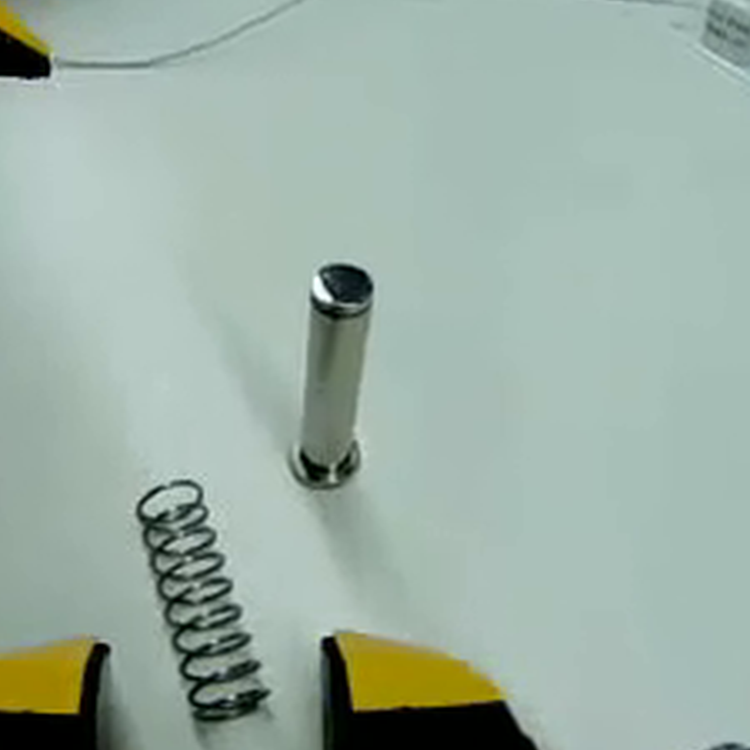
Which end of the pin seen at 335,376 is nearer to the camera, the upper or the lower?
Upper.
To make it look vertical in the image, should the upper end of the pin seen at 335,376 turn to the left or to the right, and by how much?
Turn it 5° left.
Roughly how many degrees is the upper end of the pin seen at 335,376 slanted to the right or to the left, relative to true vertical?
0°.
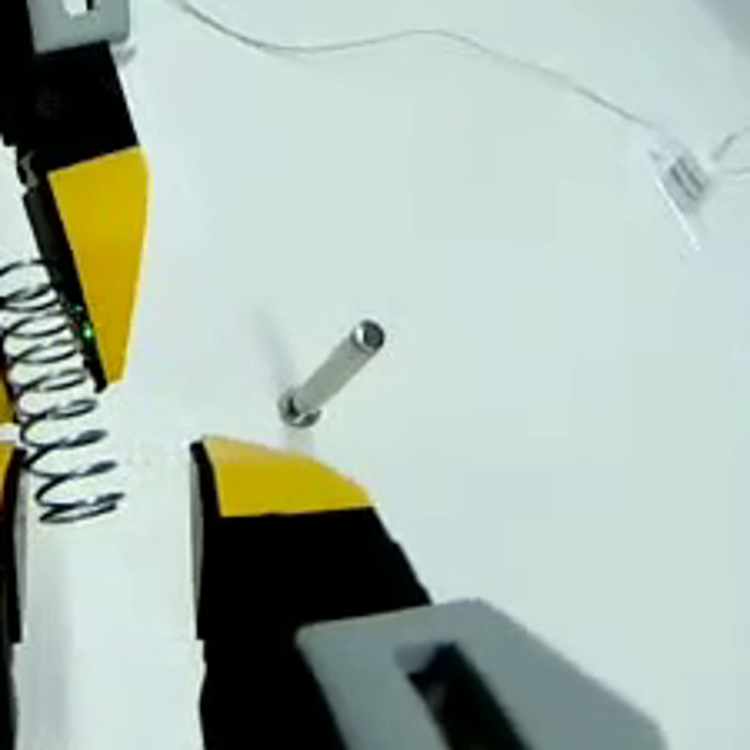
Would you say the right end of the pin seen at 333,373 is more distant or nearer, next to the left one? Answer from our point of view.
Nearer.
